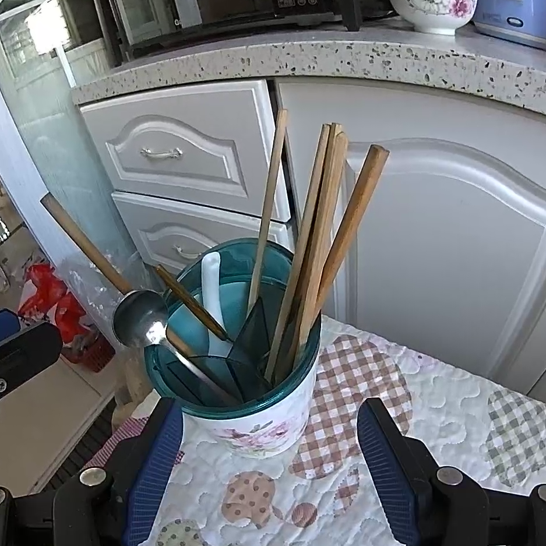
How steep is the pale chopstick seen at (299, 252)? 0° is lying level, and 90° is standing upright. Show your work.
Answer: Ends: lower (267, 380); upper (328, 124)
Axis, upper to lower (right, down, forward): [-0.17, 0.83, 0.53]
Up: [-0.15, -0.73, -0.66]
Result: 69°
